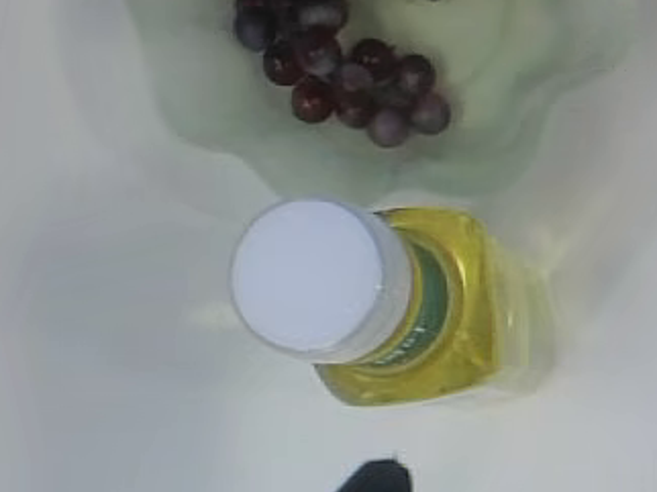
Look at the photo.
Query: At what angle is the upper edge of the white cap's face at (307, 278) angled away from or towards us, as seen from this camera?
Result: 7 deg away
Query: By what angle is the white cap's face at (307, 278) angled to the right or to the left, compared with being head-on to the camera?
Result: 20 deg left
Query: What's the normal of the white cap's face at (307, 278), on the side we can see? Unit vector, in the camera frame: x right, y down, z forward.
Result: (-0.32, -0.15, -0.94)
